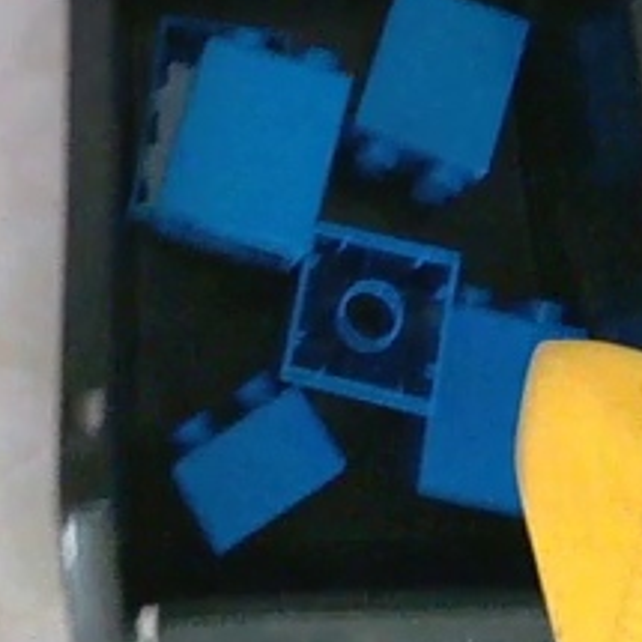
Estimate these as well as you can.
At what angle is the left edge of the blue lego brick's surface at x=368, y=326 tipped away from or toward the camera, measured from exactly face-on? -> Toward the camera by 4 deg
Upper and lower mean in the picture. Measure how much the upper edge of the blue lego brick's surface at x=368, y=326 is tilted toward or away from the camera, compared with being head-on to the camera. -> Away from the camera by 2 deg
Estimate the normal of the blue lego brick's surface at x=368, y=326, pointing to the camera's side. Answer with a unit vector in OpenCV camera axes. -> (0.04, -0.03, -1.00)
